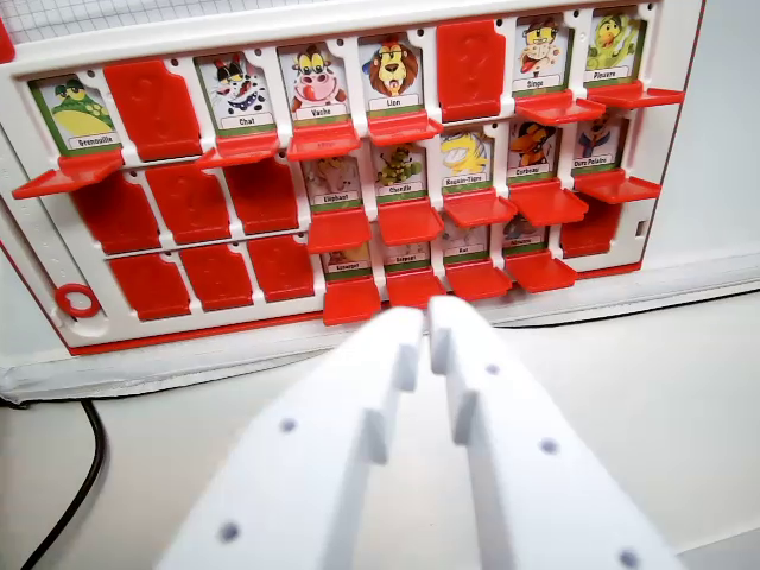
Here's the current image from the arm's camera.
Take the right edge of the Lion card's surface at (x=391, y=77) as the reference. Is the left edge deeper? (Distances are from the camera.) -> nope
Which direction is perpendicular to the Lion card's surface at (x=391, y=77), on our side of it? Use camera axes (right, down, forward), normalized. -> (0.11, 0.57, -0.82)
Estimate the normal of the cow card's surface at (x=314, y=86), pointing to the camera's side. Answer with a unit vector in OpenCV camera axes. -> (0.11, 0.56, -0.82)
